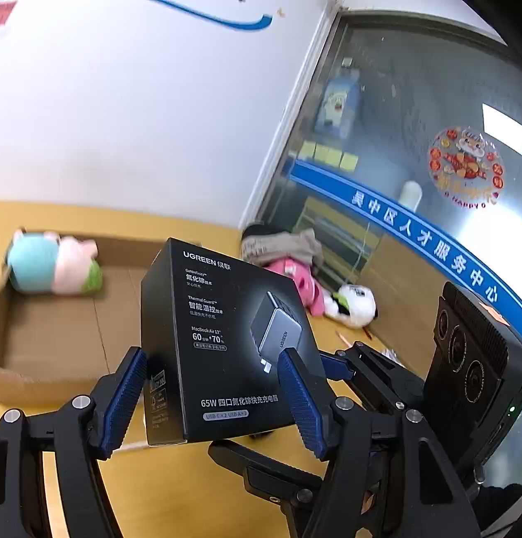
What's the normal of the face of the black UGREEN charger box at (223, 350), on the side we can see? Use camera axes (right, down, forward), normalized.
x=0.67, y=-0.49, z=-0.56

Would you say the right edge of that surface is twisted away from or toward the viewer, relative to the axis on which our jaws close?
Away.

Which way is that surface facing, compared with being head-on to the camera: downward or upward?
Up.

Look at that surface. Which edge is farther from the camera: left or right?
Right.

